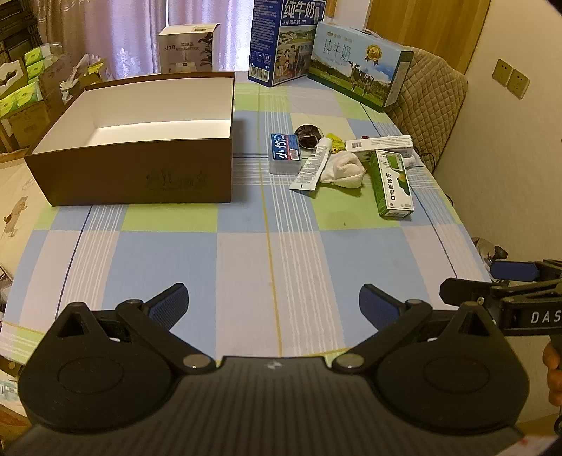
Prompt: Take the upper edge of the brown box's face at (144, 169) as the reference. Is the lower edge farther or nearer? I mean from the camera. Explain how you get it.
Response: Normal (right, down, forward): (0.11, 0.81, -0.58)
Result: farther

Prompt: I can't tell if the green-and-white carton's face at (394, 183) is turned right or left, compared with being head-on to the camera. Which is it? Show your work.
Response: Normal (right, down, forward): (0.11, -0.31, -0.94)
Result: right

